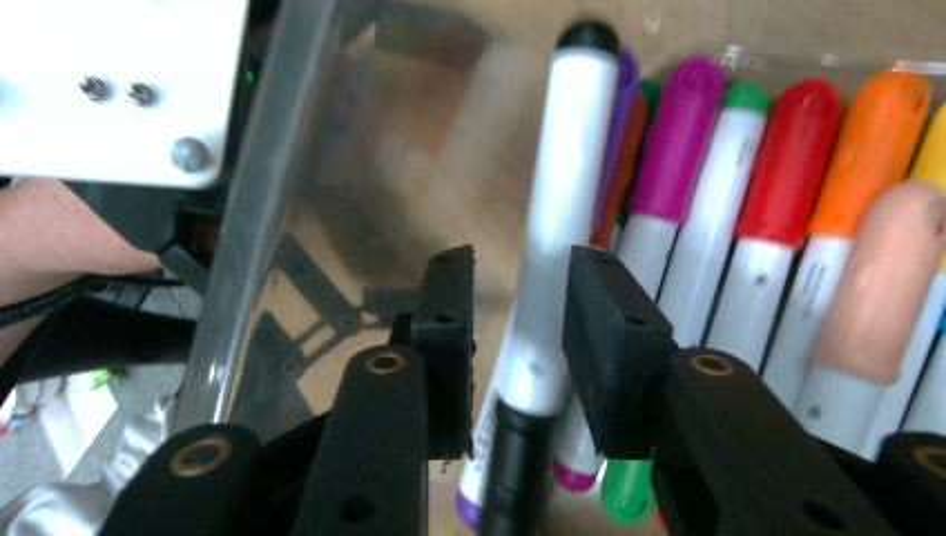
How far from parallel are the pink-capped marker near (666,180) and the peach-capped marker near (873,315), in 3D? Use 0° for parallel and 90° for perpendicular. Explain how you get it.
Ends: upper (705,57); lower (632,290)
Axis, lower to upper (right, down, forward): (0.26, -0.96, -0.12)
Other ends: upper (923,181); lower (827,440)
Other axis, lower to upper: (0.24, -0.96, -0.13)
Result: 1 degree

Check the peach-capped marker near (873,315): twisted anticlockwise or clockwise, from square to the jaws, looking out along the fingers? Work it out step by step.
Ends: upper (923,181); lower (827,440)
Axis, lower to upper (right, down, forward): (0.24, -0.96, -0.13)
Fingers: (-0.01, -0.31, 0.95)
Result: clockwise

